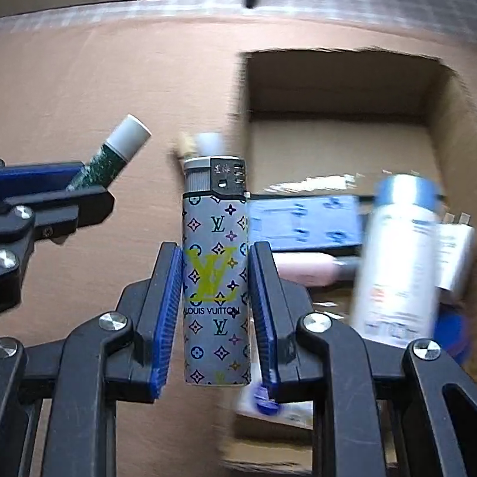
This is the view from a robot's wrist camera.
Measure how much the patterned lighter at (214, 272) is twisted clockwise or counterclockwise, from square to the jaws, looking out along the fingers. counterclockwise by 1°
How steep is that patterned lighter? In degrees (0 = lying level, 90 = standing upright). 13°
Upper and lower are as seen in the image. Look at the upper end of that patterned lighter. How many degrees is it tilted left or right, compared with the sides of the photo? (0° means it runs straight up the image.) 0°
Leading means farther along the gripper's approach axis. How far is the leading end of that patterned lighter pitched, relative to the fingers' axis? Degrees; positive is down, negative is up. -54
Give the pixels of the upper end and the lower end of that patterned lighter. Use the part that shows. (214, 155) and (215, 386)
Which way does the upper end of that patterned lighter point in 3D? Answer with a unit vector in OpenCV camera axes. (-0.02, -0.99, 0.15)
